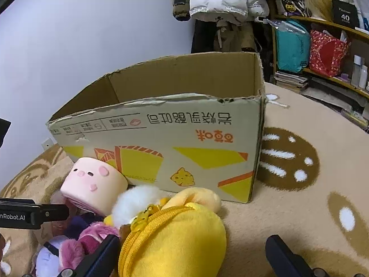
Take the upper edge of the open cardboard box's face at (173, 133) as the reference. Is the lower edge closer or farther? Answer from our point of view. Farther.
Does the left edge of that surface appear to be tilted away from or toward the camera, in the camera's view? Away.
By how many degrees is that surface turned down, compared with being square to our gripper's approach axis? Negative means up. 43
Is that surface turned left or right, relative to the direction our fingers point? Left.
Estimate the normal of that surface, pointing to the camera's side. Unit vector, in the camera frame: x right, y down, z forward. x=-0.30, y=0.64, z=-0.71
